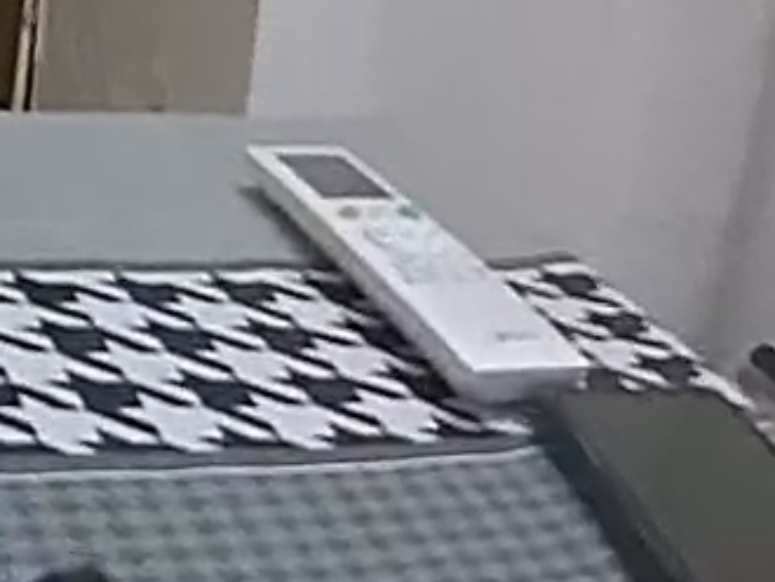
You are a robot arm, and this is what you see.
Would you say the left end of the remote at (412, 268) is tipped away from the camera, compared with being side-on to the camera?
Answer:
yes
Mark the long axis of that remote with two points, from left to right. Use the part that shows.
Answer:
(257, 135) and (559, 407)
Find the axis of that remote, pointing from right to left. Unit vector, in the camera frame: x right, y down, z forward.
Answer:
x=-0.48, y=-0.42, z=0.77
